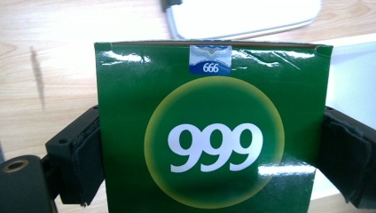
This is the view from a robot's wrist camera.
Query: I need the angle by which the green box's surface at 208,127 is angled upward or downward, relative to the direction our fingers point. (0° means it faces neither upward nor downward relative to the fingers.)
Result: up by 7°
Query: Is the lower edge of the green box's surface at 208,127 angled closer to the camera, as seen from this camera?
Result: no
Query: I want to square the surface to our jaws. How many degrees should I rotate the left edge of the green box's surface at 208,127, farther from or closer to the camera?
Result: turn it farther from the camera by 4°
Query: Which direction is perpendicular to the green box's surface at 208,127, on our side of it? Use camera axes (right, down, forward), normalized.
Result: x=0.06, y=0.18, z=-0.98
